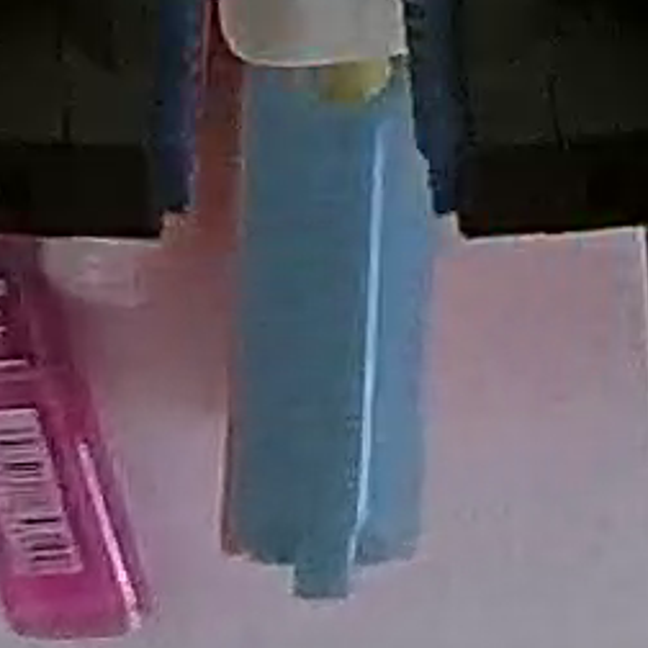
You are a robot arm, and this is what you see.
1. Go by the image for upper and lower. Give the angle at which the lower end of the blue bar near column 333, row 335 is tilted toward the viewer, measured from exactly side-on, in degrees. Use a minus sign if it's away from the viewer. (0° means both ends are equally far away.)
-23
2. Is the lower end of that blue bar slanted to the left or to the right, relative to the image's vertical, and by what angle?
left by 2 degrees
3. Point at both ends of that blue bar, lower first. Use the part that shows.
column 325, row 598 and column 339, row 68
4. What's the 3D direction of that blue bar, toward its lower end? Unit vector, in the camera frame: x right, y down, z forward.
x=-0.02, y=0.93, z=0.38
